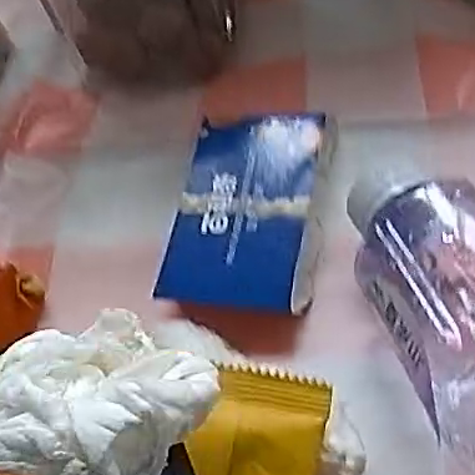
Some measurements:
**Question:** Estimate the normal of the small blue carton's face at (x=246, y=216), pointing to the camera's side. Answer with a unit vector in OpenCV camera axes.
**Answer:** [-0.21, -0.54, -0.82]

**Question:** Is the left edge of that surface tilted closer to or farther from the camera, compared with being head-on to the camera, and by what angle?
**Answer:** Farther by 14 degrees

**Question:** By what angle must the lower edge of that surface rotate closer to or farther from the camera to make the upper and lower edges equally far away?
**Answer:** Turn it farther from the camera by 35 degrees

